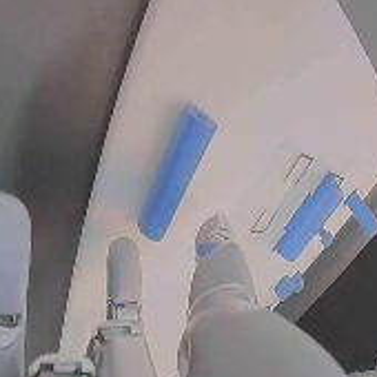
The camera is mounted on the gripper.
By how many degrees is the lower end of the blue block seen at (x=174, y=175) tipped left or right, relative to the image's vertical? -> Left by 24 deg
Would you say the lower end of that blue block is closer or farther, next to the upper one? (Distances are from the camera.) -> Farther
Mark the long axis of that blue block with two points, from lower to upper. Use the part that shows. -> (x=147, y=237) and (x=203, y=112)
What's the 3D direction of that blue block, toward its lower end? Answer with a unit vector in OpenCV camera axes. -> [-0.46, 0.78, 0.42]
